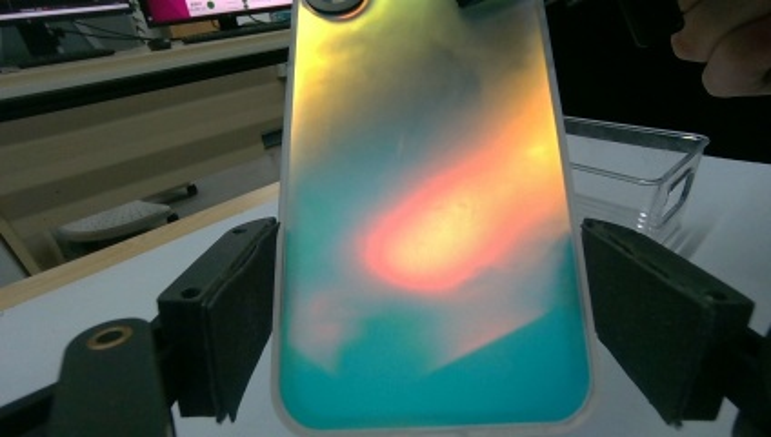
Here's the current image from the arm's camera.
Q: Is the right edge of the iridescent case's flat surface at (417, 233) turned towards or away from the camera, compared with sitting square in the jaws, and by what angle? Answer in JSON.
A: {"direction": "towards", "degrees": 2}
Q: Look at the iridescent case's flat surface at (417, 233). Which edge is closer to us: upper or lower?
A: The lower edge.
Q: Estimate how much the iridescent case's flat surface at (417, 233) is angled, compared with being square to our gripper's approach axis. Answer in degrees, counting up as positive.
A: 29
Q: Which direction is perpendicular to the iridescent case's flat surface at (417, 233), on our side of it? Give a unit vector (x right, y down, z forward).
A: x=-0.04, y=-0.21, z=-0.98
